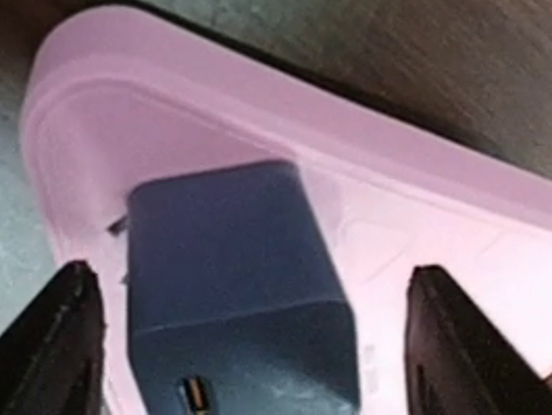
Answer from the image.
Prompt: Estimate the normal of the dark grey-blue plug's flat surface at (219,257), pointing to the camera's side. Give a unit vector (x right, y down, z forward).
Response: (-0.09, -0.80, -0.60)

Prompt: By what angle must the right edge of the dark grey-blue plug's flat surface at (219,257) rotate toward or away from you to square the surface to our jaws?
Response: turn it away from me by 6 degrees

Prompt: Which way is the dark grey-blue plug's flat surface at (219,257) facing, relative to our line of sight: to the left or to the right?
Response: left

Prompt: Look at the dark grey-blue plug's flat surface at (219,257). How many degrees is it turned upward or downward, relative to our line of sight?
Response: up by 50 degrees

